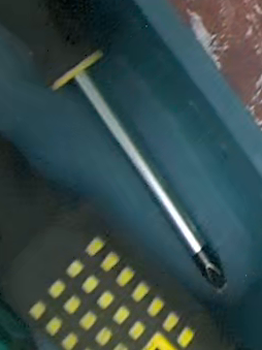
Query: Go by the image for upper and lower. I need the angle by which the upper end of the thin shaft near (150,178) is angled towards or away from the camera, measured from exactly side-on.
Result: Towards the camera by 6°.
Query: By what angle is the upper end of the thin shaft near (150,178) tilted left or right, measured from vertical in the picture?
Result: Left by 34°.
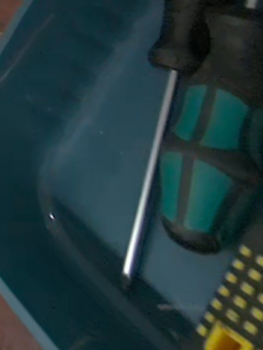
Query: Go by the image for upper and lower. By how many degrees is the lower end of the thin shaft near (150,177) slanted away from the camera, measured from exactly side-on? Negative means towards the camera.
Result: -1
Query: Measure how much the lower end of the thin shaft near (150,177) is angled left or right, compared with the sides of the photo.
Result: Left by 13°.
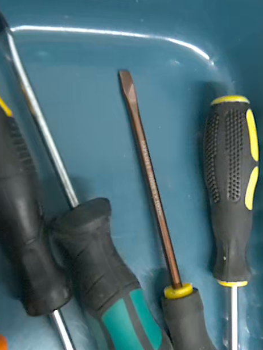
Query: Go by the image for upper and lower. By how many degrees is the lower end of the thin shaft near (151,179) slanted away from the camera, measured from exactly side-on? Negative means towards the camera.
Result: -4
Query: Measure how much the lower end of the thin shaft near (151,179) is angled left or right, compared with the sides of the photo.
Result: Right by 14°.
